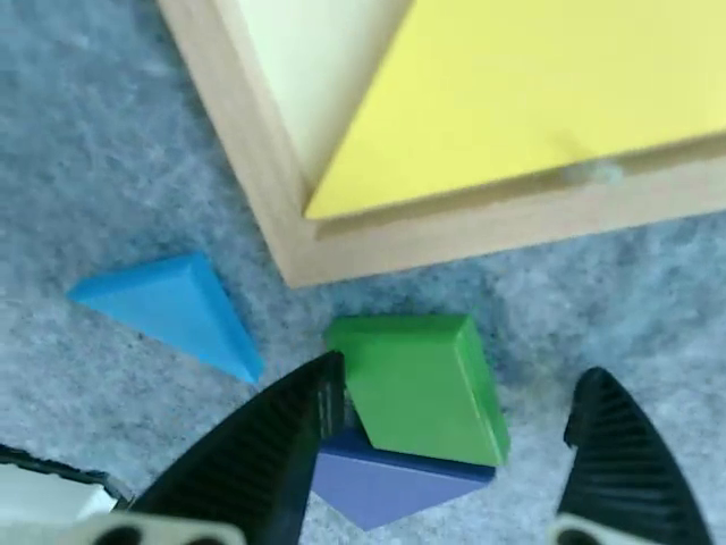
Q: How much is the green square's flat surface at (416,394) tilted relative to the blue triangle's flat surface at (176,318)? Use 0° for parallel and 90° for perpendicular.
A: 12°
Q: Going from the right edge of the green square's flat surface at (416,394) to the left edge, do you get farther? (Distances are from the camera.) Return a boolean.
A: true
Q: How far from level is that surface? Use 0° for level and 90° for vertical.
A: 9°
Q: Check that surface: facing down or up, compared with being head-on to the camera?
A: down
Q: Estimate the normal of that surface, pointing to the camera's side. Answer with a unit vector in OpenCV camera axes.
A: [-0.34, 0.51, -0.79]
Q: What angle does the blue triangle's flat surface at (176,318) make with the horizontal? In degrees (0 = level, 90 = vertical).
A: 3°
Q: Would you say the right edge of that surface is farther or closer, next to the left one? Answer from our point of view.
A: closer
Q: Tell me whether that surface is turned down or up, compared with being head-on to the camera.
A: down
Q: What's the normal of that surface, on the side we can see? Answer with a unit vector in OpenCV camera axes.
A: [-0.14, 0.54, -0.83]
